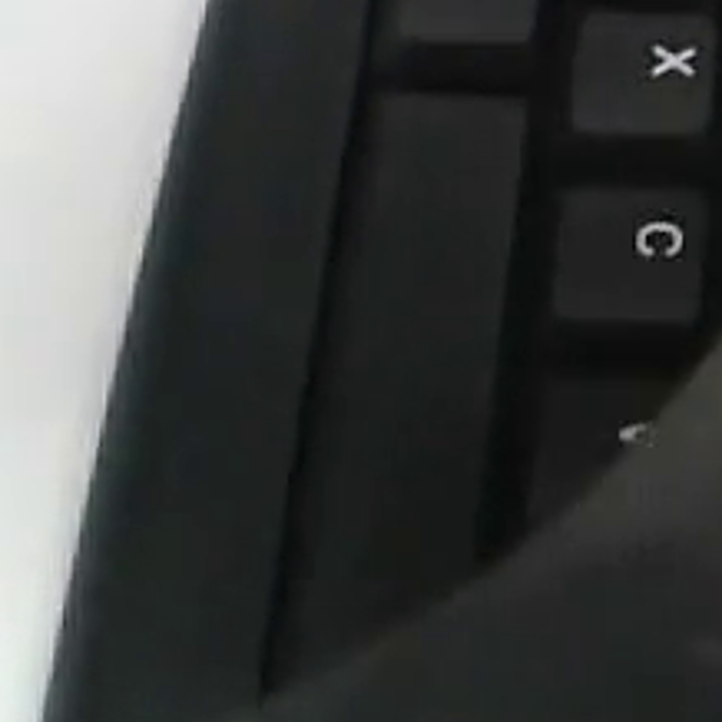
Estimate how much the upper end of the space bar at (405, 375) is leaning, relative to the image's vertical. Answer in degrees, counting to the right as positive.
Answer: 9
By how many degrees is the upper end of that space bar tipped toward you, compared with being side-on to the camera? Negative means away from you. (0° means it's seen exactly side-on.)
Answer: -9
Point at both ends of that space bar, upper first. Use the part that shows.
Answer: (450, 93) and (355, 686)
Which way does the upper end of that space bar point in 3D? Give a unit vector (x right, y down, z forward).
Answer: [0.13, -0.98, 0.15]
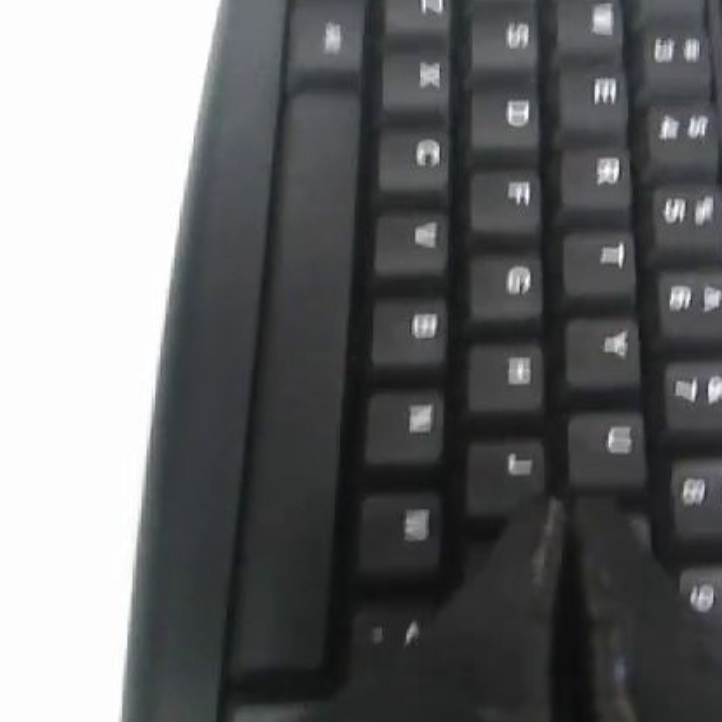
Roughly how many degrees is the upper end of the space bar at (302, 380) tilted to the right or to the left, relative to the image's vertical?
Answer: Right by 4 deg.
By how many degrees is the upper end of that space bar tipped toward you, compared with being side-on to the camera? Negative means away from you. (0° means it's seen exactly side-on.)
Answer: -19
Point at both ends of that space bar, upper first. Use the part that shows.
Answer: (322, 91) and (278, 678)
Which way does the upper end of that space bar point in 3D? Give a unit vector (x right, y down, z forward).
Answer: [0.05, -0.95, 0.32]
